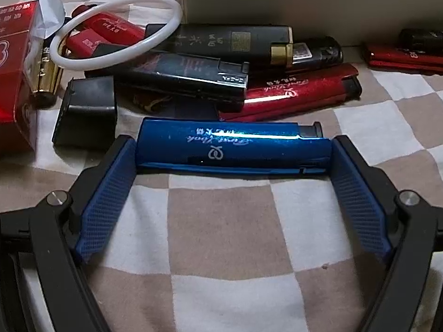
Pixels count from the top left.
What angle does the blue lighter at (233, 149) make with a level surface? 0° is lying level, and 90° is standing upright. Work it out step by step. Ends: right (331, 147); left (136, 144)
Axis, left to right (right, down, forward): x=1.00, y=0.02, z=-0.03
Up: x=0.05, y=-0.53, z=-0.85
Result: 4°
